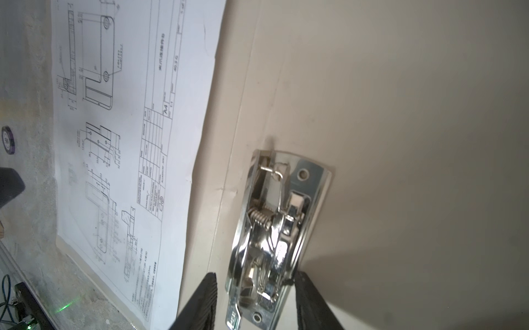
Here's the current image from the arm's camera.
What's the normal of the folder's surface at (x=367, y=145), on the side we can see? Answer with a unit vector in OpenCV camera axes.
x=-0.39, y=0.13, z=-0.91

